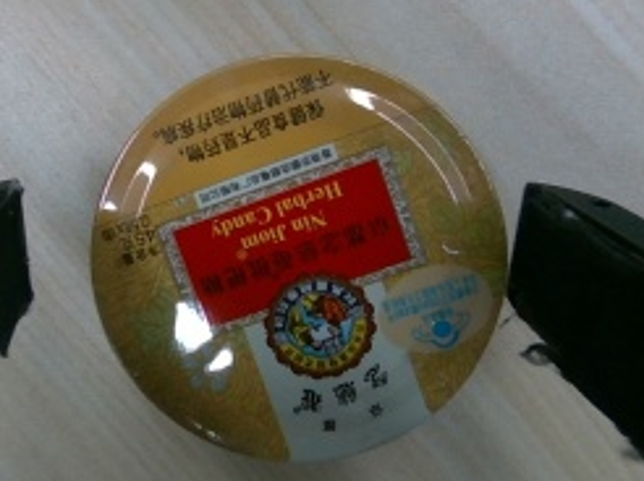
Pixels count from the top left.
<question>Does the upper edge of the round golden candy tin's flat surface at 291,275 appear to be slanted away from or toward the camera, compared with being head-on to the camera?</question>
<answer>Toward</answer>
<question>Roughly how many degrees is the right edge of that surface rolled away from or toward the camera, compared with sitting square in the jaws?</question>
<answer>Toward by 4 degrees</answer>
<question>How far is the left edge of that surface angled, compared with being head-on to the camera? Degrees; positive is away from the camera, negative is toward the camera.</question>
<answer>-4</answer>
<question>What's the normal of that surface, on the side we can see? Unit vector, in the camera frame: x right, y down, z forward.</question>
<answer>(0.12, 0.19, -0.97)</answer>
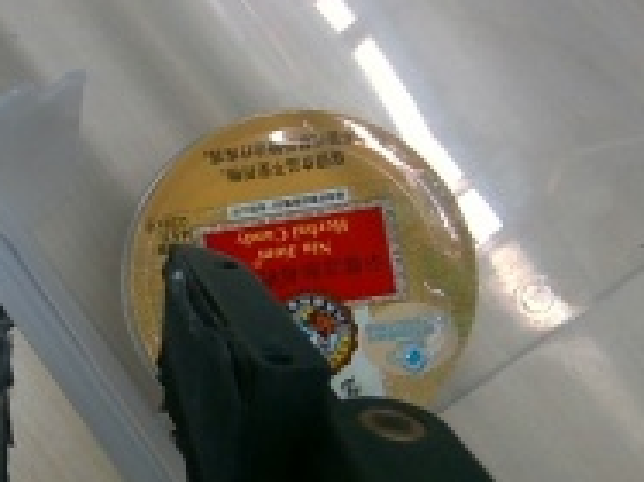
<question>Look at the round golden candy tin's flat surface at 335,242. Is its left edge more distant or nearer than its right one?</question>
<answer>Nearer</answer>
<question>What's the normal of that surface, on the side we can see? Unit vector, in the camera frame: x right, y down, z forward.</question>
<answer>(0.31, -0.09, -0.95)</answer>
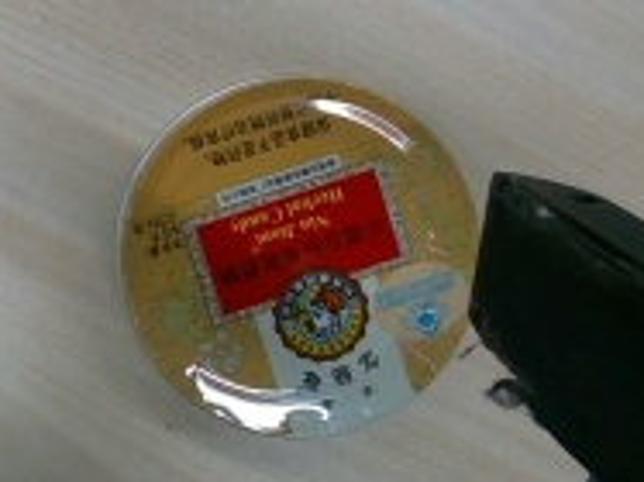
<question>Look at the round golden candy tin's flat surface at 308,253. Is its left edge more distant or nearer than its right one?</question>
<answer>Nearer</answer>
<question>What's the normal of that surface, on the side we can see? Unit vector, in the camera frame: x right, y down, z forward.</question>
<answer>(0.29, 0.10, -0.95)</answer>
